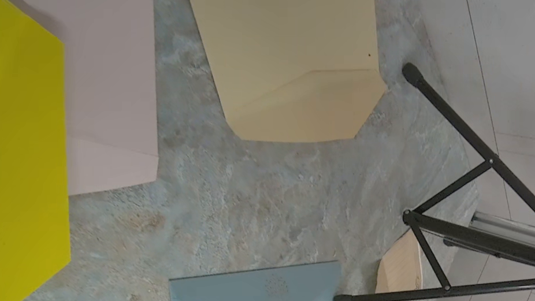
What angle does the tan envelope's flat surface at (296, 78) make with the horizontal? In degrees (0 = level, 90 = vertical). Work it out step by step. Normal (right, down, forward): [0.62, 0.10, -0.78]
Up: [0.62, 0.11, -0.78]
Result: 1 degree
